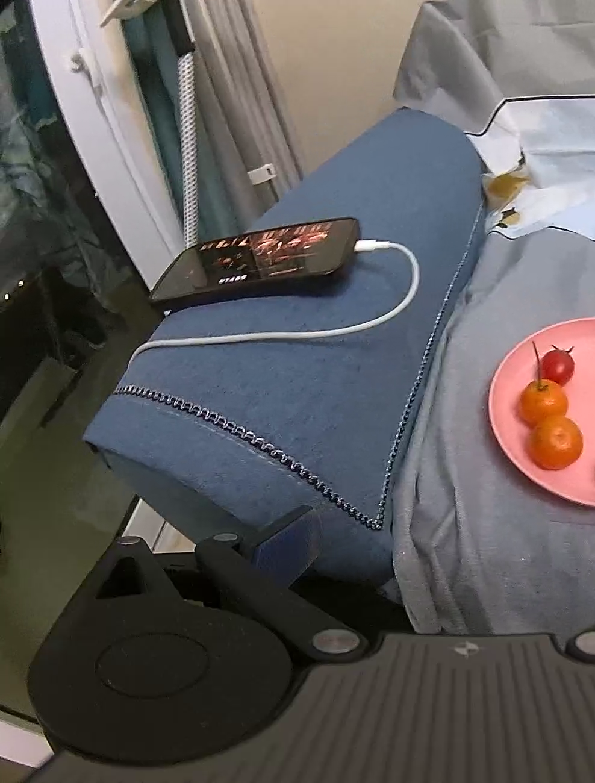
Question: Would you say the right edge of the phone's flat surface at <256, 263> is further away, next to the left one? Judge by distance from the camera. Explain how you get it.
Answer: Normal (right, down, forward): [-0.33, -0.62, -0.71]
Result: no

